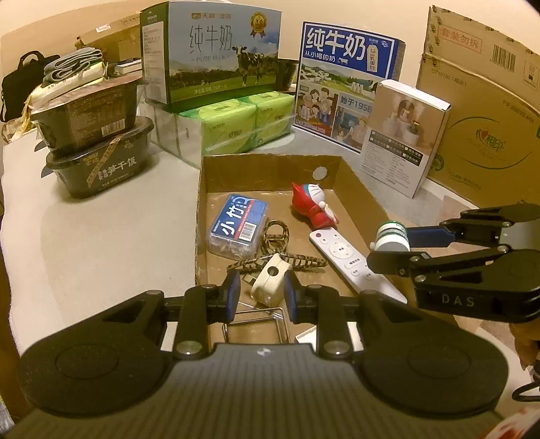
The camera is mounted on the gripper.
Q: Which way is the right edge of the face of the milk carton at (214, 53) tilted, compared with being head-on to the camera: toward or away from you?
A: away
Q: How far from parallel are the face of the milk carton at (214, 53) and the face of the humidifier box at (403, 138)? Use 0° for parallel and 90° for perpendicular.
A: 88°
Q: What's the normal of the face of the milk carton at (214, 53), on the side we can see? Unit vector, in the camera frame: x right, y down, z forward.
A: [0.74, 0.49, -0.46]
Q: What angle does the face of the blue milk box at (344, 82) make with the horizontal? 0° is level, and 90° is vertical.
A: 90°
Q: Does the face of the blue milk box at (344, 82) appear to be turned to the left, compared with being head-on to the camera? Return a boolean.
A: true
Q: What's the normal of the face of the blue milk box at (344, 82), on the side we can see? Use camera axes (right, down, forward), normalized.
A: [-0.64, 0.47, -0.61]
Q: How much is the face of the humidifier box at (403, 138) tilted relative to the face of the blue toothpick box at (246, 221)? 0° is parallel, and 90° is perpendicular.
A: 89°
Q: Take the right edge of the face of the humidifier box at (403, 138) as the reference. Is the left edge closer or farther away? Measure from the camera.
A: farther away
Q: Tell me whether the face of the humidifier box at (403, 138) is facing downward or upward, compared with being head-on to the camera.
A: down
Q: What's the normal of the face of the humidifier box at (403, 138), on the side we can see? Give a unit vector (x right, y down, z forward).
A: [-0.69, 0.44, -0.58]
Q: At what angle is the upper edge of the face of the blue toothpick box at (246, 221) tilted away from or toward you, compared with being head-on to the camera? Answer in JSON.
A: {"direction": "away", "degrees": 45}
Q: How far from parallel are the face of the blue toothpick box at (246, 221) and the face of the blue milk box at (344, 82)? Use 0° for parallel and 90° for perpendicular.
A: 89°
